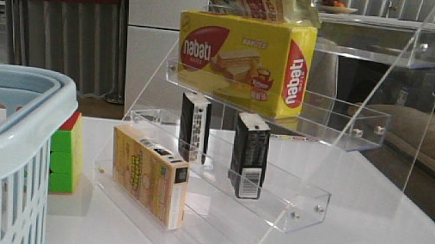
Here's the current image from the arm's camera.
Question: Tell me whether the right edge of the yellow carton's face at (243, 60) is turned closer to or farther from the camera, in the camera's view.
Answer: Closer to the camera

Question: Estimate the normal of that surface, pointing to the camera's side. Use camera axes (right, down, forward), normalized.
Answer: (-0.76, 0.07, -0.64)

